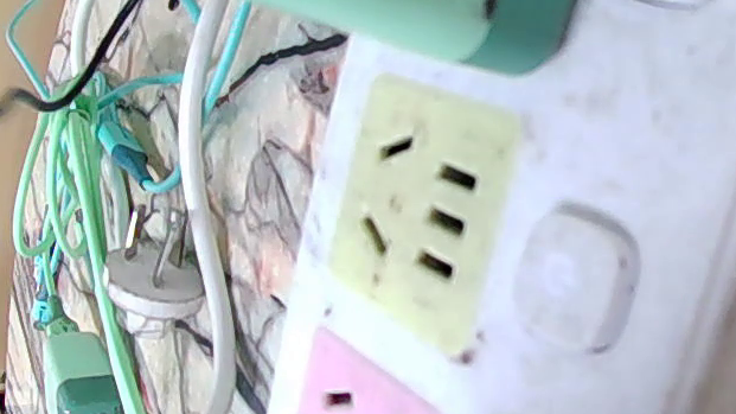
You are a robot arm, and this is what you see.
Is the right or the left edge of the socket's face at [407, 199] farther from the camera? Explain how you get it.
Normal (right, down, forward): x=-0.80, y=-0.07, z=-0.60
Result: The left edge

